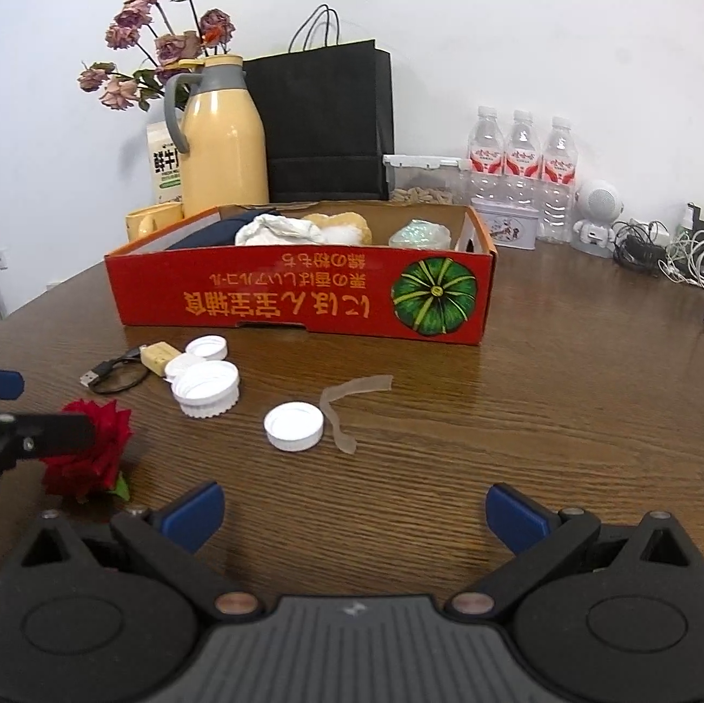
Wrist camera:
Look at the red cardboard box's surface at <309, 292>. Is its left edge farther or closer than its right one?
Farther
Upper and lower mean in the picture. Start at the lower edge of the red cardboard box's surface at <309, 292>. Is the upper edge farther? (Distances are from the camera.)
No
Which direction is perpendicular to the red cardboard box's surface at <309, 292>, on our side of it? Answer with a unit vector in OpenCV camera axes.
(-0.19, 0.53, -0.83)
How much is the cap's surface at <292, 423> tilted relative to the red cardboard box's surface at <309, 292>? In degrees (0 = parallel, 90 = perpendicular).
89 degrees
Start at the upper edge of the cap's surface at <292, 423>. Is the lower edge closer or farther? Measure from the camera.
Closer
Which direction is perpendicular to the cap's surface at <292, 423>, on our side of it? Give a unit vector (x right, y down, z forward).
(-0.03, -0.84, -0.55)
